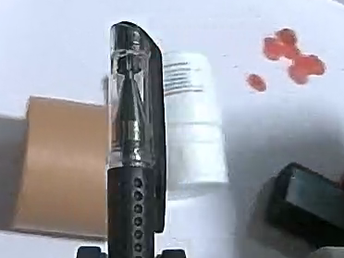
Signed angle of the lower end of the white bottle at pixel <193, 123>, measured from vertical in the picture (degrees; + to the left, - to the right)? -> -6
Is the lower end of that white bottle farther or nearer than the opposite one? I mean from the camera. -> Nearer
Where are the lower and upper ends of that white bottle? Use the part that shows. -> <200, 195> and <186, 51>
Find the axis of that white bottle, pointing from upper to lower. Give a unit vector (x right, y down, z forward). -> x=0.09, y=0.97, z=-0.22
